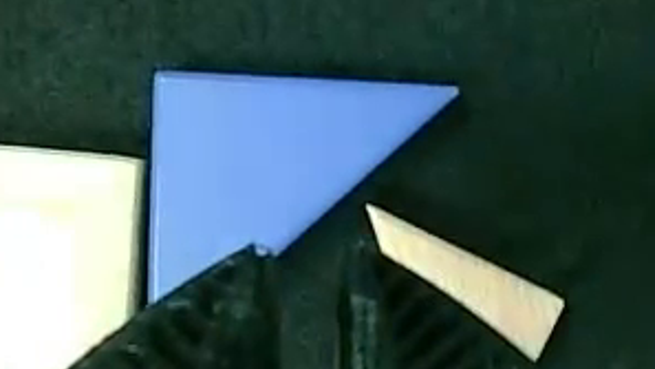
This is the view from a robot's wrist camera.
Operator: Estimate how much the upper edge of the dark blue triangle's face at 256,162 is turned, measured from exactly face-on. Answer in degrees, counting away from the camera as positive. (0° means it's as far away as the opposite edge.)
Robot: -4
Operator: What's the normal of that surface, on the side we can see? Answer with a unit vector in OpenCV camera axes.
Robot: x=-0.05, y=0.10, z=-0.99
